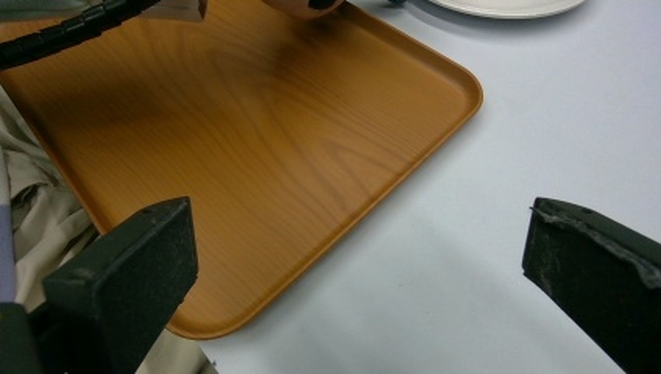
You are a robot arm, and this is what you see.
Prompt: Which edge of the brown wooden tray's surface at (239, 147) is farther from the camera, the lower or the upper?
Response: upper

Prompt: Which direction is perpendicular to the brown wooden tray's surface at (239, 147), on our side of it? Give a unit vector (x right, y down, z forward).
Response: x=-0.02, y=-0.51, z=-0.86

